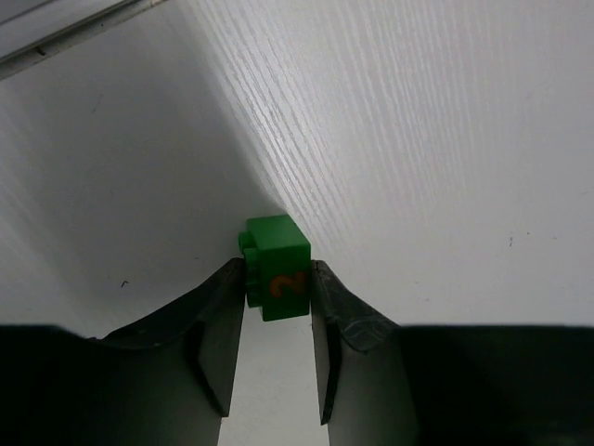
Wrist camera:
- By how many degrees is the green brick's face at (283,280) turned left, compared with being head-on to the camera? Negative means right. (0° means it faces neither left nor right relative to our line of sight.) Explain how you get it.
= Normal (right, down, forward): (0.29, 0.33, -0.90)
Result: -17
